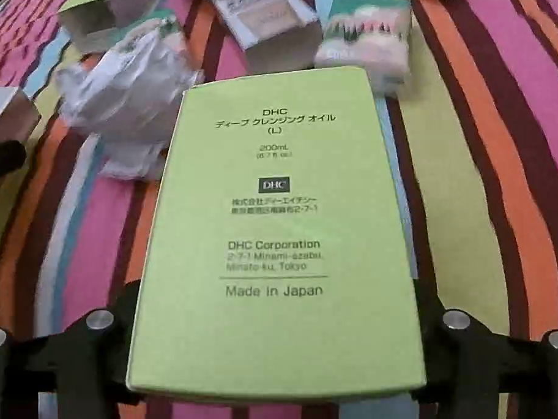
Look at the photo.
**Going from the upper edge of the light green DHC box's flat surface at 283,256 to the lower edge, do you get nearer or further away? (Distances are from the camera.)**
nearer

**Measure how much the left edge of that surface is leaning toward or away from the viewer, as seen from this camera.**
6 deg away from the viewer

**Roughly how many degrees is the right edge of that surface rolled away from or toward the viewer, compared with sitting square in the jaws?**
7 deg toward the viewer

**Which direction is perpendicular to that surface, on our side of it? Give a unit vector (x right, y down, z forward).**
[-0.11, -0.55, -0.83]

